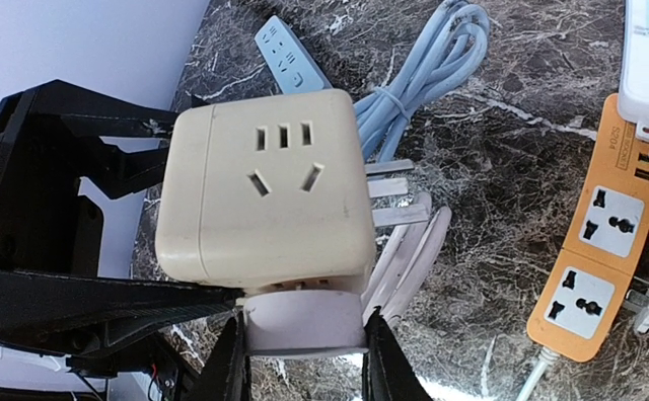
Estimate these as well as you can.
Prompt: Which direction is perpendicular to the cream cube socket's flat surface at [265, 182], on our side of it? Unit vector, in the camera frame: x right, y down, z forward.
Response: (-0.06, -0.45, -0.89)

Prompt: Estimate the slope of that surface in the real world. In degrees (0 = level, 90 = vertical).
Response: 37°.

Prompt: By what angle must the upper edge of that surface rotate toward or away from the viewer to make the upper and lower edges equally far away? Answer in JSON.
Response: {"turn": "toward", "degrees": 30}

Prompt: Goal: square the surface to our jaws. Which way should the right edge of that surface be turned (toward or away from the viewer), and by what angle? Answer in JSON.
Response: {"turn": "away", "degrees": 4}

